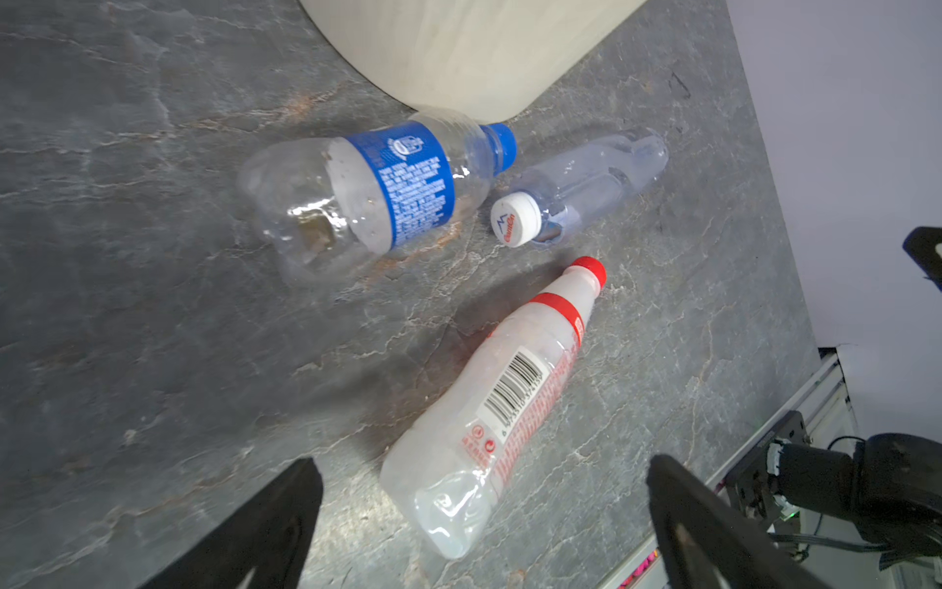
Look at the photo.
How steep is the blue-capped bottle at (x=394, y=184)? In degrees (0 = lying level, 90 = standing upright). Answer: 2 deg
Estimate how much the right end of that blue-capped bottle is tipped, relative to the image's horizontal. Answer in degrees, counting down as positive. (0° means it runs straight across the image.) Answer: -20
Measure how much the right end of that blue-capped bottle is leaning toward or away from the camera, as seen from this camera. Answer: 30 deg away
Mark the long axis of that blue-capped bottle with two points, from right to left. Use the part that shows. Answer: (x=515, y=141) and (x=260, y=232)
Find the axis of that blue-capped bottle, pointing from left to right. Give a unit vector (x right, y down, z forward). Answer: (0.74, -0.45, 0.50)
